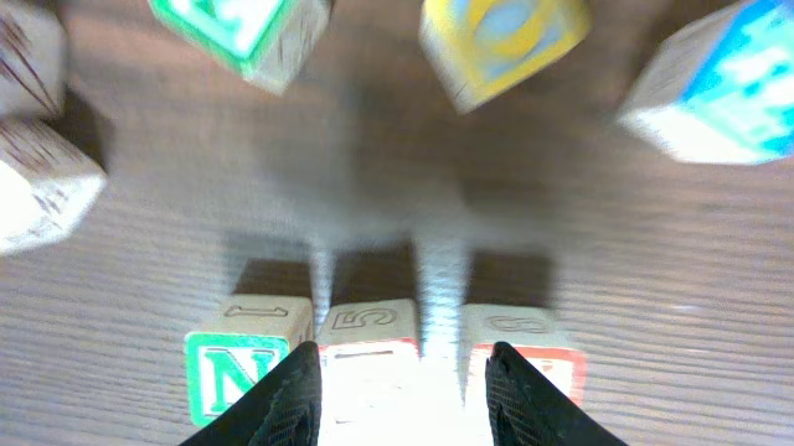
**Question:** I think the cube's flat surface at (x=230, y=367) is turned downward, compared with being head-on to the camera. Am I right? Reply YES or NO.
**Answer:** YES

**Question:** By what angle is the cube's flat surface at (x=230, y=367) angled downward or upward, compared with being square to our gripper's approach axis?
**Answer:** 17 degrees up.

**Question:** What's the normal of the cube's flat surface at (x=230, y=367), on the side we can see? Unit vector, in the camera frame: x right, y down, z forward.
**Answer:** [-0.03, 0.16, -0.99]

